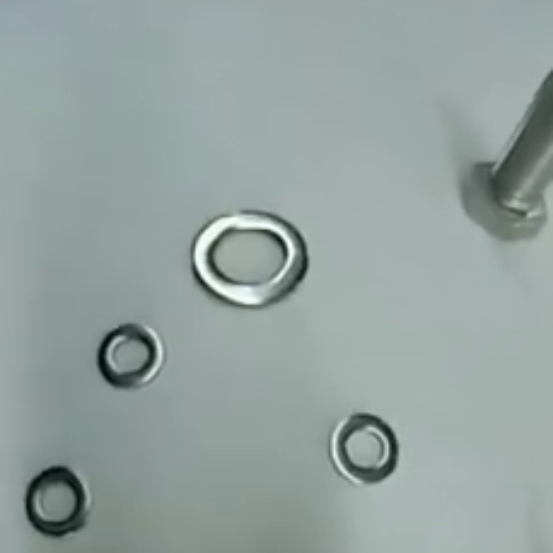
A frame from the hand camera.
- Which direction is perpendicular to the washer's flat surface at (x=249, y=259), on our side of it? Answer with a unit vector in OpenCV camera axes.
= [0.08, -0.54, -0.84]
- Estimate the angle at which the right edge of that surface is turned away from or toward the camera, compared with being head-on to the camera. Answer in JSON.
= {"direction": "away", "degrees": 2}
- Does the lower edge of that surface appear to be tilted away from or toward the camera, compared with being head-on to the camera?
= toward
